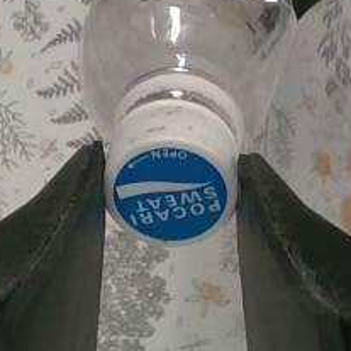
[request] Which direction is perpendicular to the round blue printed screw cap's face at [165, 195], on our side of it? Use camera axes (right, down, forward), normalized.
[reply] x=-0.06, y=0.52, z=-0.85
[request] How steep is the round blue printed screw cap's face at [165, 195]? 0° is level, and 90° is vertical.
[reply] 49°
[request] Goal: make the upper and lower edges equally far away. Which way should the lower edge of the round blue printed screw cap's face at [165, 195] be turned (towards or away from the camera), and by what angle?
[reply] turn it 33° towards the camera
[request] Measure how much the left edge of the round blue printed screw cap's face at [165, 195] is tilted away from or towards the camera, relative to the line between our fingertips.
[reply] 3° away
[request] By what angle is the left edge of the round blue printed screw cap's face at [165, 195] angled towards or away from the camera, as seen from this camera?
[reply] 5° away
